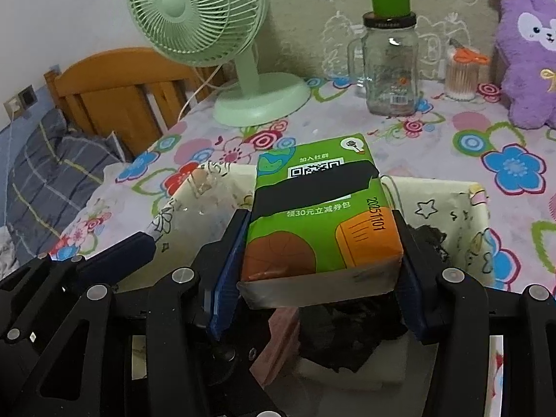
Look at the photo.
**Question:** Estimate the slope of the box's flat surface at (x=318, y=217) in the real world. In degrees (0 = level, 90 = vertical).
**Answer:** 2 deg

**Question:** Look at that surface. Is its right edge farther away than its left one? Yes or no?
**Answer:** no

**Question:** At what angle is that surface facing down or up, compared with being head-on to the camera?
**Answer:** up by 41 deg

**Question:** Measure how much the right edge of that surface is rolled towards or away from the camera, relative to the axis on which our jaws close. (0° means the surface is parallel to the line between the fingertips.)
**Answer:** towards by 11 deg

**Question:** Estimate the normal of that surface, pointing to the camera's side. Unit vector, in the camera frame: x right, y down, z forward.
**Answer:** (-0.26, -0.68, -0.69)

